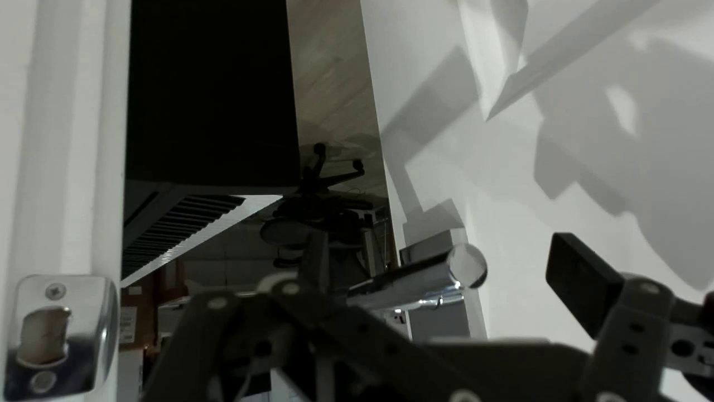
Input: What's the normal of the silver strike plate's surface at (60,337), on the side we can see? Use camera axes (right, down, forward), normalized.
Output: (0.66, -0.26, -0.70)
